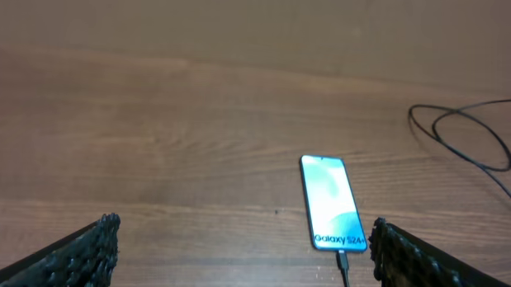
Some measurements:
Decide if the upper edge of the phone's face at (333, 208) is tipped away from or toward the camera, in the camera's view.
Away from the camera.
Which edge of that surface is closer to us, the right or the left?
The left edge.
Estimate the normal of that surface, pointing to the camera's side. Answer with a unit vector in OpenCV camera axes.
(0.15, -0.67, -0.73)
